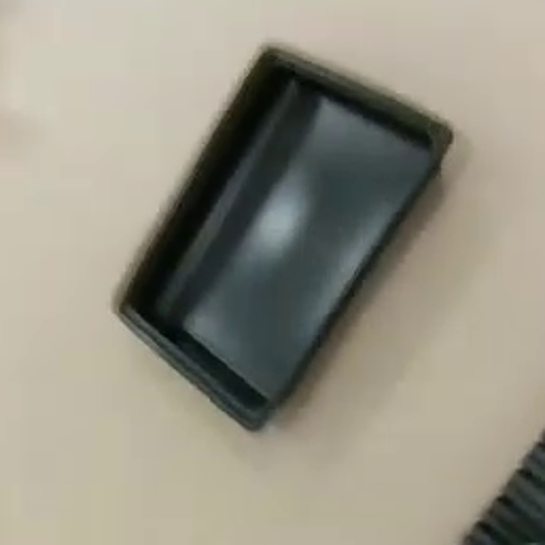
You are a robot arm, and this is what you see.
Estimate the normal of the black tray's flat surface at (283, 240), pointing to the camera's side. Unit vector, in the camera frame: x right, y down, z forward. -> [-0.52, -0.22, -0.82]
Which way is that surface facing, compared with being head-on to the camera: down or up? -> Up.
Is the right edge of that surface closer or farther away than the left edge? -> Closer.
